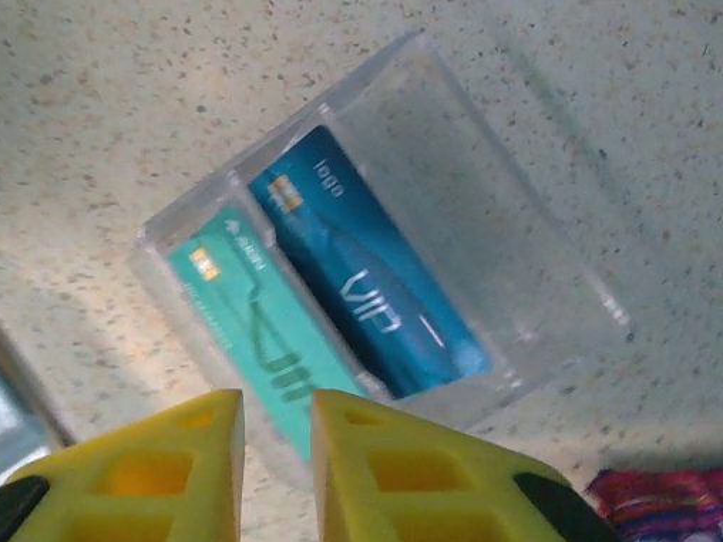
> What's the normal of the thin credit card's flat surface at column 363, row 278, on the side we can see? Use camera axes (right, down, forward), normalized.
(-0.42, 0.41, -0.81)
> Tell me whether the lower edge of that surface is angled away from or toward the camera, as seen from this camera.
away
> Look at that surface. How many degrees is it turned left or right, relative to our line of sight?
left by 27 deg
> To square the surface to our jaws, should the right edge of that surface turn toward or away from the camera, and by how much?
turn it away from the camera by 33 deg
